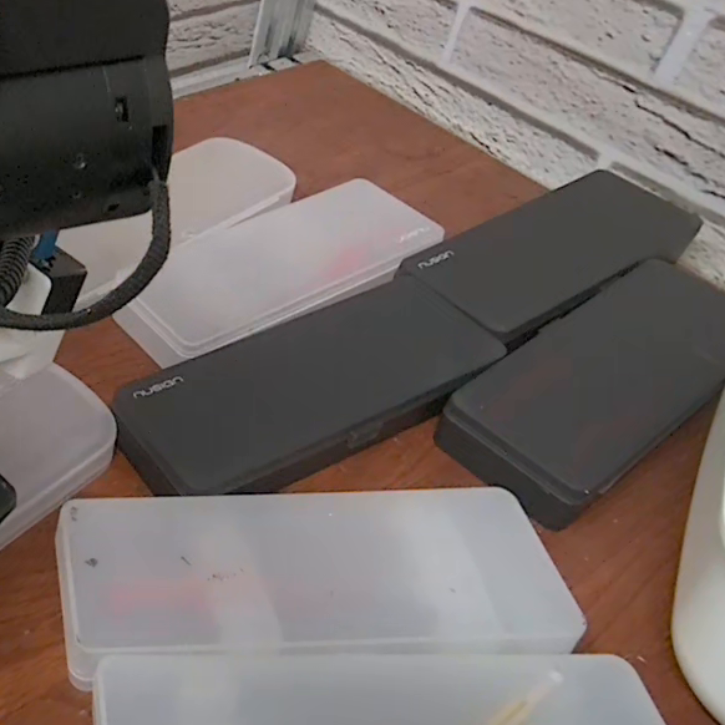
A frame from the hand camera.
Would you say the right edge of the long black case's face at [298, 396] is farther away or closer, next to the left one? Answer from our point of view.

farther away

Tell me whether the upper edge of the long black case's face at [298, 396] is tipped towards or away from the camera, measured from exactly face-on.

away

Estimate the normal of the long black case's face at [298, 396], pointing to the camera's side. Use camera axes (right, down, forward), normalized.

[0.27, -0.72, -0.64]

